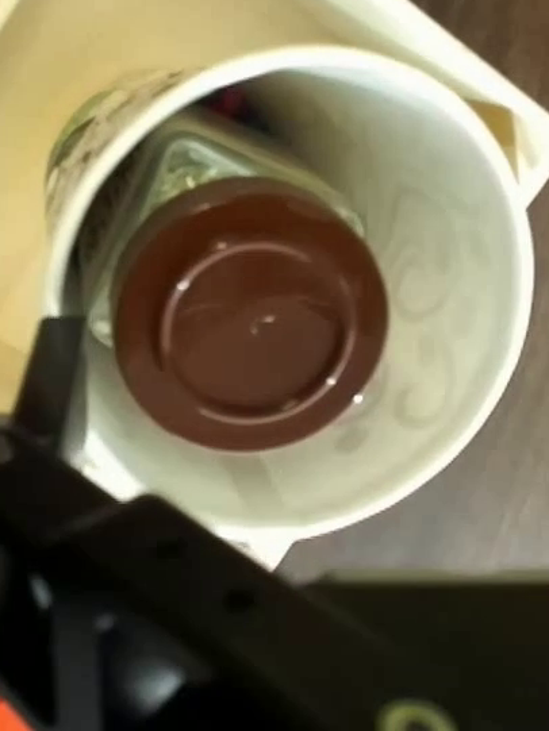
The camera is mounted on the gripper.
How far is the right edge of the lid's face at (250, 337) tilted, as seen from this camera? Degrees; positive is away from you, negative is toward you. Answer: 13
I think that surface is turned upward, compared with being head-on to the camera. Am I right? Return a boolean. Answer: false
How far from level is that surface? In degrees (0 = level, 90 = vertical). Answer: 7°
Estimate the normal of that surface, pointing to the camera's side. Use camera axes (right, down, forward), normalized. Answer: [0.23, 0.38, -0.90]
